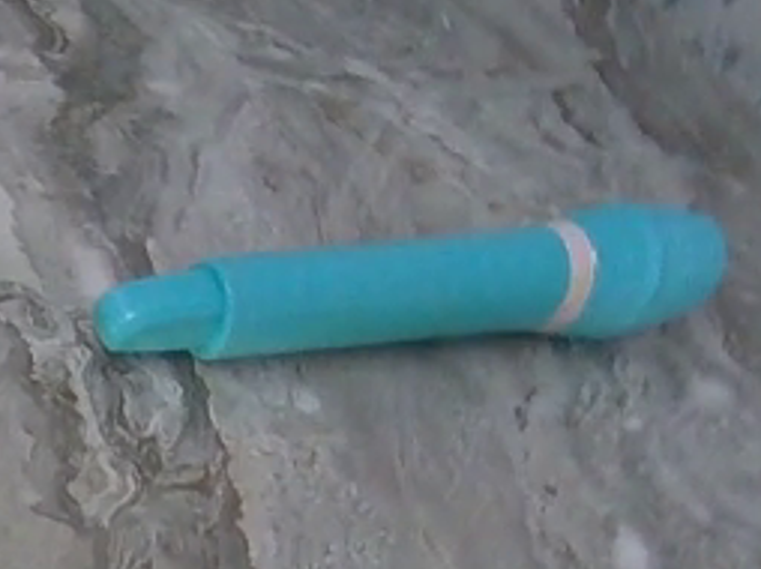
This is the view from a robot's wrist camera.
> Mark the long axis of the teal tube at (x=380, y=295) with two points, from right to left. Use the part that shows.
(x=724, y=262) and (x=97, y=323)
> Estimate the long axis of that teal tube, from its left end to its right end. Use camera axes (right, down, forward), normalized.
x=0.79, y=-0.03, z=0.61
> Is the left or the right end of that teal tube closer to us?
left
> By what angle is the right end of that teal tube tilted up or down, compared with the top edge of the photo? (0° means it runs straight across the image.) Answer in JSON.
{"direction": "up", "degrees": 6}
